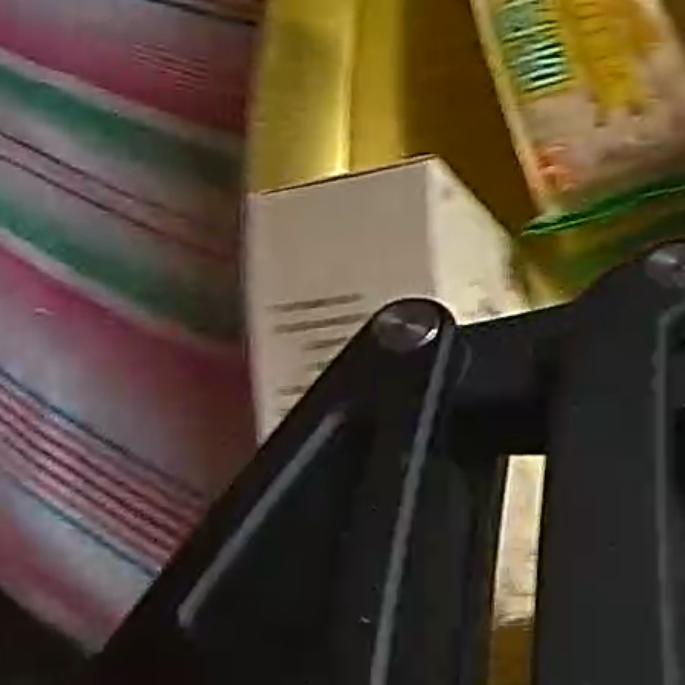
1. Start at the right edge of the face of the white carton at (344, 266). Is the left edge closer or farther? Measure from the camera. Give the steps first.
Normal (right, down, forward): [-0.52, -0.25, -0.82]
Result: farther
